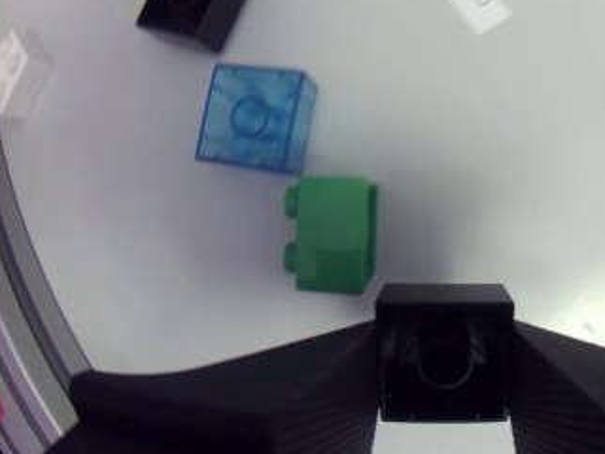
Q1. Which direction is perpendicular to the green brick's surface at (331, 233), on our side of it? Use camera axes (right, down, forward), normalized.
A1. (-0.25, 0.05, -0.97)

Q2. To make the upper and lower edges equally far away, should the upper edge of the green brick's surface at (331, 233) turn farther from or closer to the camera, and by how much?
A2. turn it farther from the camera by 4 degrees

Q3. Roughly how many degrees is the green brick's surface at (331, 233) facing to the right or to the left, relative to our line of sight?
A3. left by 11 degrees

